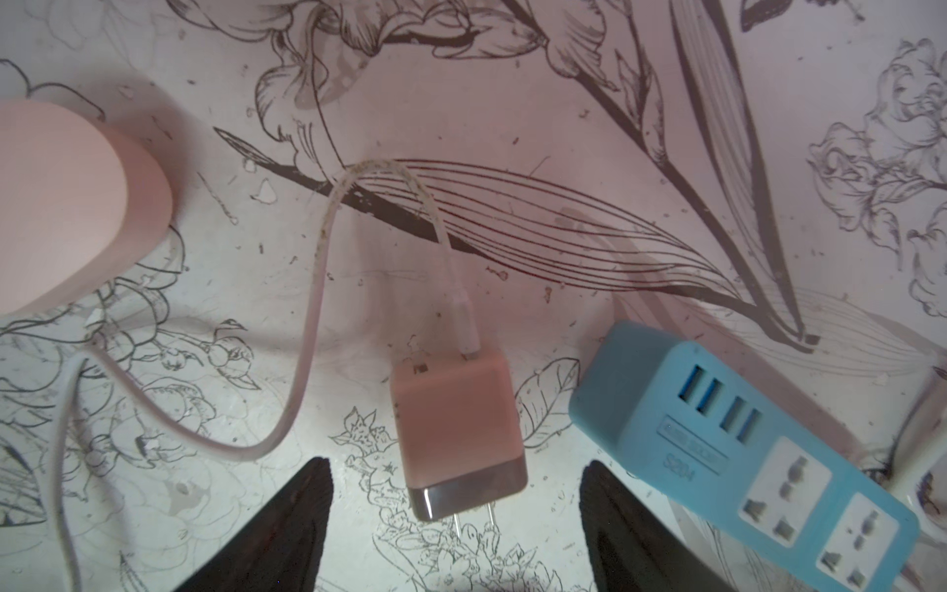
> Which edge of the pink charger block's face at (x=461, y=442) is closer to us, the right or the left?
The left edge
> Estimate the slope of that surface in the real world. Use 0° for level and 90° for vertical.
2°
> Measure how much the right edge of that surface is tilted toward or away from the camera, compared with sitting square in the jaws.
Away from the camera by 9°
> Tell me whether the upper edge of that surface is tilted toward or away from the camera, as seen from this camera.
Toward the camera
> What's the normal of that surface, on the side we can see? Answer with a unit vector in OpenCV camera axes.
[0.21, 0.10, -0.97]
